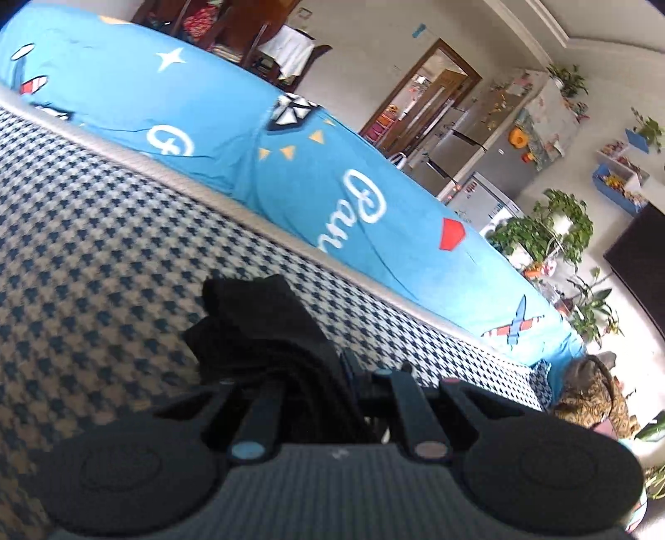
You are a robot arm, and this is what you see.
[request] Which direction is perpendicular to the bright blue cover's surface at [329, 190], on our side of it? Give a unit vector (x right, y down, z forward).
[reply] [0.21, 0.34, -0.92]
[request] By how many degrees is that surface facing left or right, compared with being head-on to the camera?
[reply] 11° right
